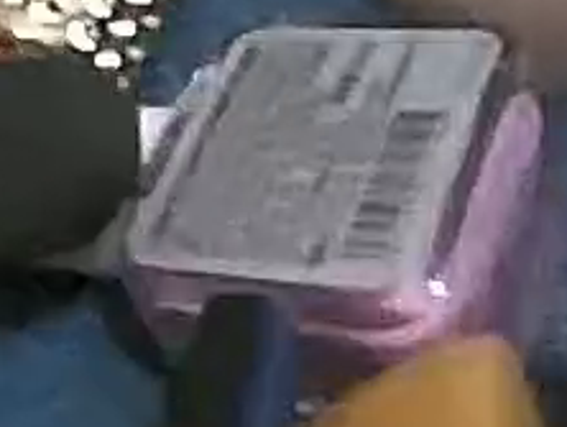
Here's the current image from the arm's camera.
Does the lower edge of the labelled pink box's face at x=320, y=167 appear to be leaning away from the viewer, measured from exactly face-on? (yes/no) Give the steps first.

Normal (right, down, forward): (-0.36, -0.60, -0.72)
Result: no

